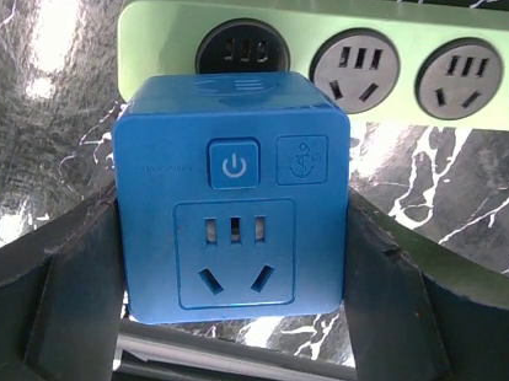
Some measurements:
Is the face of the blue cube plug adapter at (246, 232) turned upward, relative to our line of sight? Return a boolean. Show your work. Normal (right, down, forward): (0.07, 0.33, -0.94)
Result: false
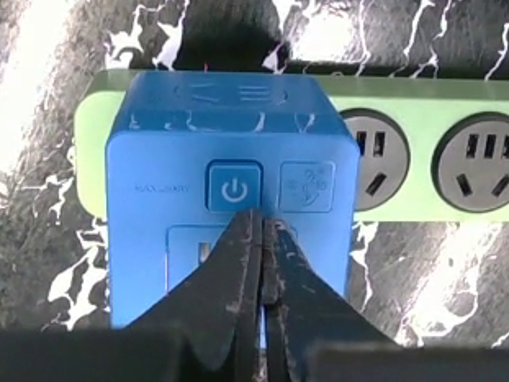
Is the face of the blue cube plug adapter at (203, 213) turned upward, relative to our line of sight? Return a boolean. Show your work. Normal (right, down, forward): (0.06, 0.36, -0.93)
Result: false
